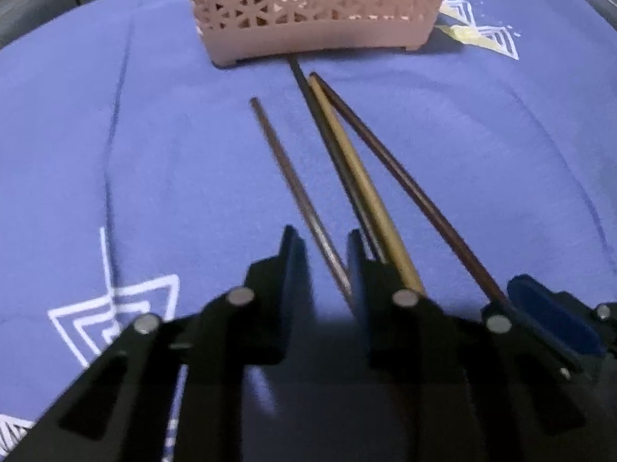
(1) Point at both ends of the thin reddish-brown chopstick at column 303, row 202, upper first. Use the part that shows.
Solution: column 252, row 97 and column 355, row 305
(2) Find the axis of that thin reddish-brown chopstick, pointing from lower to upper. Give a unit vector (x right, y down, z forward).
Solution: (-0.42, -0.86, 0.31)
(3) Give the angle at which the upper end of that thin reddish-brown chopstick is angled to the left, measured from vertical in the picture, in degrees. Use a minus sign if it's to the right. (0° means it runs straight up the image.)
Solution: 26
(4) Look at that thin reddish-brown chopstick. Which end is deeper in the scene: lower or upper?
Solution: upper
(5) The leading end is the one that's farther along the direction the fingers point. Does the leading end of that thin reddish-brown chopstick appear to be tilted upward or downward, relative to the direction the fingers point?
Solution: up
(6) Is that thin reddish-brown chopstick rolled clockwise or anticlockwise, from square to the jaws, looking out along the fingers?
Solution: anticlockwise
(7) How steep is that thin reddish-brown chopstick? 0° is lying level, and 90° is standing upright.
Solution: 1 deg
